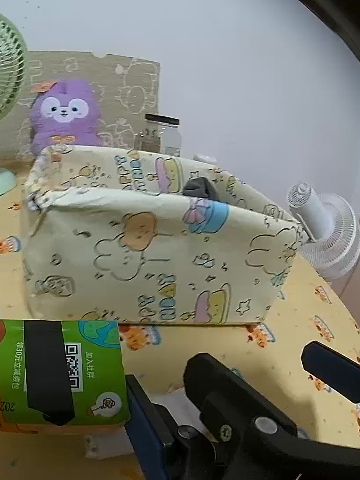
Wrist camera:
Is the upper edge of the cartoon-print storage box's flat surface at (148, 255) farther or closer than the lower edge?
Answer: closer
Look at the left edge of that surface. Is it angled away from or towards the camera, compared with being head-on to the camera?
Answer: towards
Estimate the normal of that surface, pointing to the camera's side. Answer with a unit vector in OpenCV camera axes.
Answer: x=0.36, y=0.50, z=-0.79
